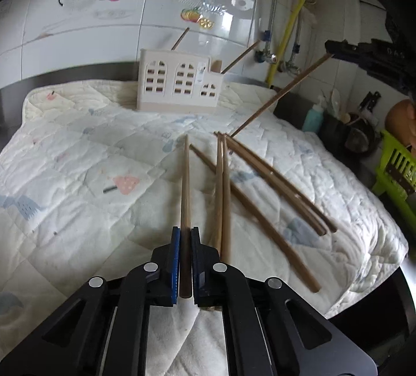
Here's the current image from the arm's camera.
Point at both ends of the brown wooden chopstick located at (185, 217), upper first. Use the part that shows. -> (186, 134) and (185, 298)
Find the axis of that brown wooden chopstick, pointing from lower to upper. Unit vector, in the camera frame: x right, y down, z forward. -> x=-0.10, y=-0.57, z=0.82
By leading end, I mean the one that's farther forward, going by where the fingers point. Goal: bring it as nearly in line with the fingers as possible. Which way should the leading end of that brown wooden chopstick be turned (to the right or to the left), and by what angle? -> turn it left by 1 degree
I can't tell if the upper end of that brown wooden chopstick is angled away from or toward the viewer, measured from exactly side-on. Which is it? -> away
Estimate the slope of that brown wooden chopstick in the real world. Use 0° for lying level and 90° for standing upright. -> 6 degrees
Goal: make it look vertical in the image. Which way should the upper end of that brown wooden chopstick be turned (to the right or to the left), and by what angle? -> 0 degrees
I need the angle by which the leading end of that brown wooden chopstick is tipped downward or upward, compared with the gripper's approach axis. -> up by 19 degrees
